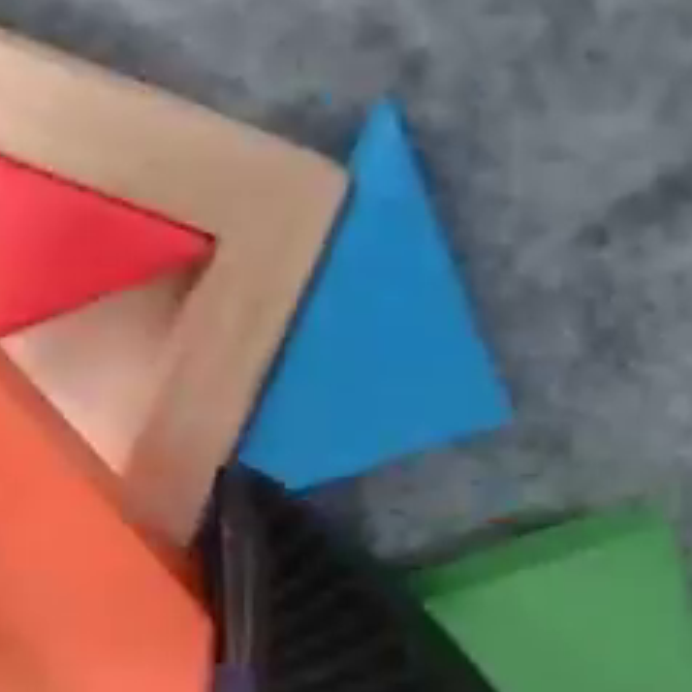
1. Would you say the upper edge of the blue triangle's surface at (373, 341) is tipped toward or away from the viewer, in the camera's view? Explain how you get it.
Normal (right, down, forward): (0.14, 0.36, -0.92)
Result: toward the viewer
